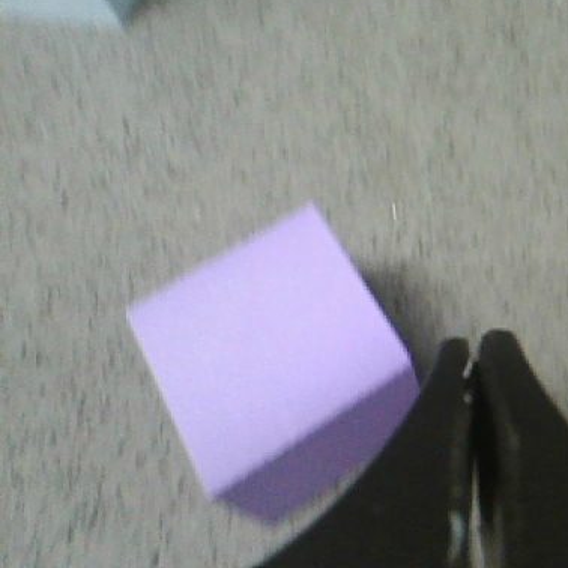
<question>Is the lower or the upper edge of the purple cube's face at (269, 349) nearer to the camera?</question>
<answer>the lower edge</answer>
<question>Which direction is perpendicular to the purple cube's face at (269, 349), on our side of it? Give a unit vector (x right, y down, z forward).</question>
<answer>(-0.23, -0.37, -0.90)</answer>
